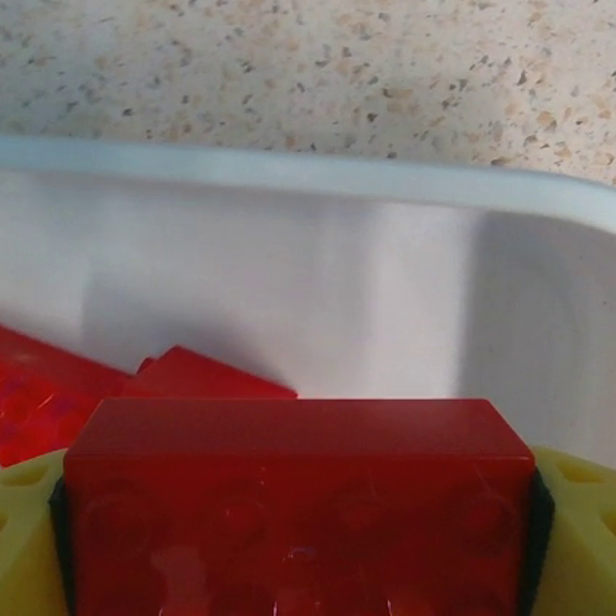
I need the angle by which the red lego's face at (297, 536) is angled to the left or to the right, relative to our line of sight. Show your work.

Normal (right, down, forward): x=0.03, y=0.14, z=-0.99
Result: 1° right

